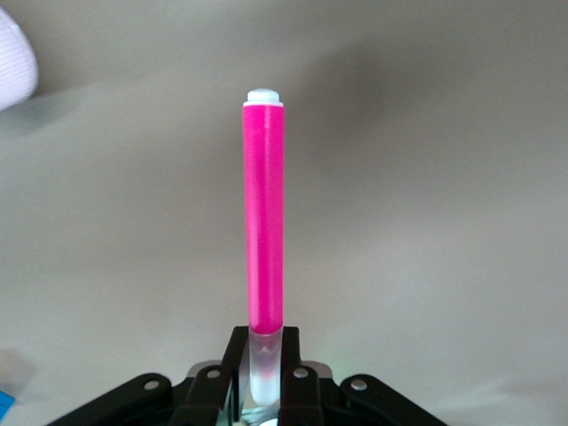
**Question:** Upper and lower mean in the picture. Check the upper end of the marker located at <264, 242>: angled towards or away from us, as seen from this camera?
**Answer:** Towards

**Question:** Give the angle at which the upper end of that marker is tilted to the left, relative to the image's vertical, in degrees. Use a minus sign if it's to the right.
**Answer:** 1

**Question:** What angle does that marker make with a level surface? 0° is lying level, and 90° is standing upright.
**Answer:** 22°

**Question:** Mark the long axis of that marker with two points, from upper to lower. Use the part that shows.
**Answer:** <262, 89> and <267, 405>

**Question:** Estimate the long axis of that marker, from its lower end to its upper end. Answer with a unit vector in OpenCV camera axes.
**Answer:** (0.00, -0.96, -0.27)

